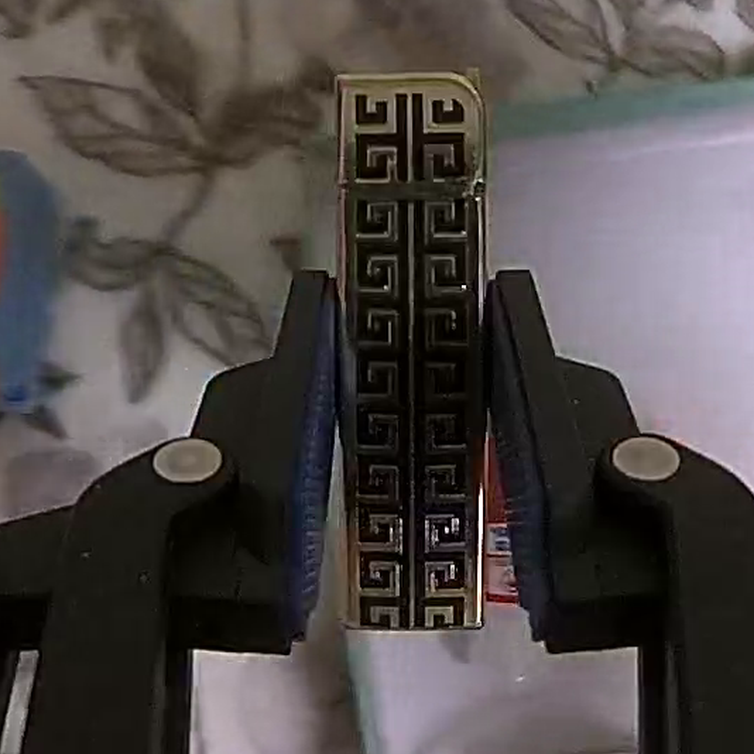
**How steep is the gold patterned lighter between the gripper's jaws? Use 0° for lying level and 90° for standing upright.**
19°.

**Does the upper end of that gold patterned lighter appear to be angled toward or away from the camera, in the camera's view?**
Toward the camera.

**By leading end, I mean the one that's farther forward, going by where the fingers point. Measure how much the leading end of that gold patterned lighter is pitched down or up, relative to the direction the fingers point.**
66° up.

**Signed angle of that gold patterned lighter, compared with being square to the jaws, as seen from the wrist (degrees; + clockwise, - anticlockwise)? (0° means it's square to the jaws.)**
0

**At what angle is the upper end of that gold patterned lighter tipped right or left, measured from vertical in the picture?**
0°.

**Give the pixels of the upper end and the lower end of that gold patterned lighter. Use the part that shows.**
(411, 73) and (409, 629)

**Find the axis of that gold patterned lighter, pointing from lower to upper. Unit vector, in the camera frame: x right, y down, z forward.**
(0.00, -0.98, -0.19)

